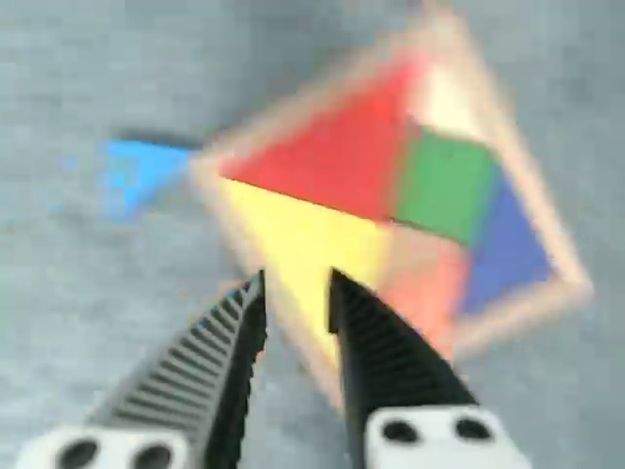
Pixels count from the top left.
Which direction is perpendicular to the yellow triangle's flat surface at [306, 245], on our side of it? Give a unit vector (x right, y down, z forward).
[-0.01, 0.20, -0.98]
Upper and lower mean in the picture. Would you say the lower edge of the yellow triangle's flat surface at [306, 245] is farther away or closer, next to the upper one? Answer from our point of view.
farther away
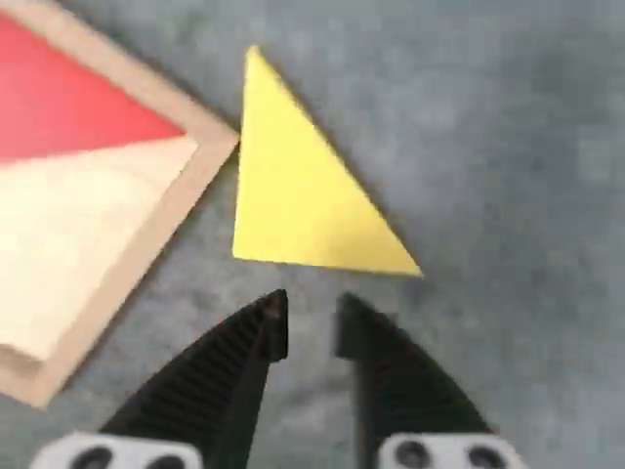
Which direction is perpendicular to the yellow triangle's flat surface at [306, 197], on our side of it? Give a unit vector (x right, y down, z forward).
[0.14, 0.30, -0.94]
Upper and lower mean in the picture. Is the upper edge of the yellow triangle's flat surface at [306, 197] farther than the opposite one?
no
